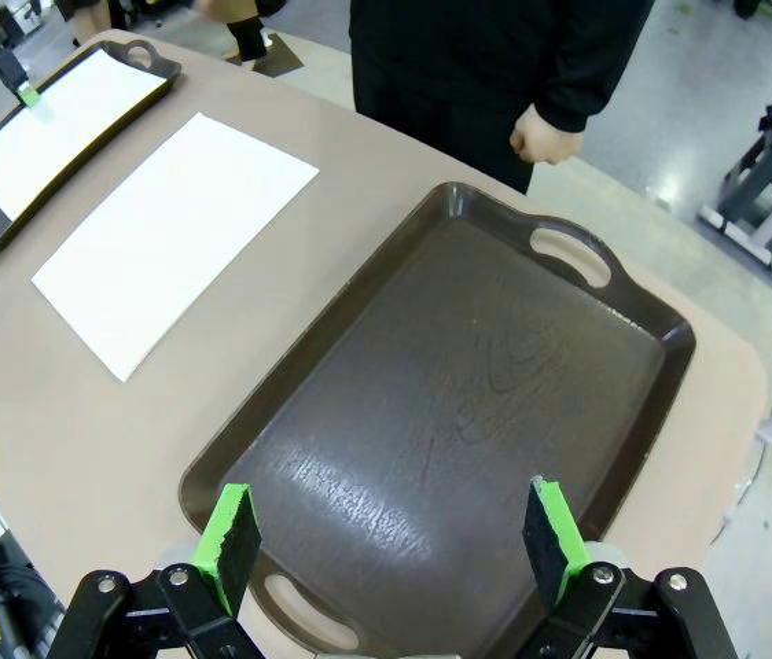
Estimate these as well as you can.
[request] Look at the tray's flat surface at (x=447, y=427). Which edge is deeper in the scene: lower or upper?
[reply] The upper edge.
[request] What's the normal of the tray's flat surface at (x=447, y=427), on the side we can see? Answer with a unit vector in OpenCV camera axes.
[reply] [-0.04, -0.42, -0.91]
